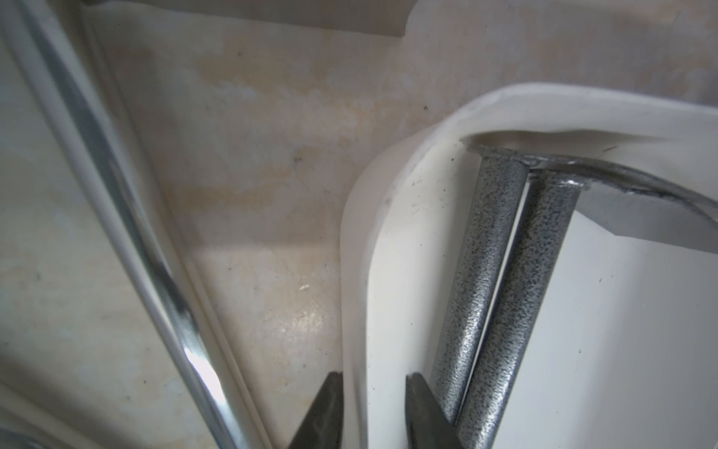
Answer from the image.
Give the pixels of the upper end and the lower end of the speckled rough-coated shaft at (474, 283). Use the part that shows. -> (509, 157) and (438, 416)
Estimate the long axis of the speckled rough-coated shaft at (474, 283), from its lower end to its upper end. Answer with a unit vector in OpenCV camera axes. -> [0.16, -0.96, -0.22]
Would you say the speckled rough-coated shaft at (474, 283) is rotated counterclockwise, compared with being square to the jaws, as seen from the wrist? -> No.
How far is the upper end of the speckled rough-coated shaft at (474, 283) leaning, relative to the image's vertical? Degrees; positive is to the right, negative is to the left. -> 15
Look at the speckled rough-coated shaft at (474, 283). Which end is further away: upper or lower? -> Lower.
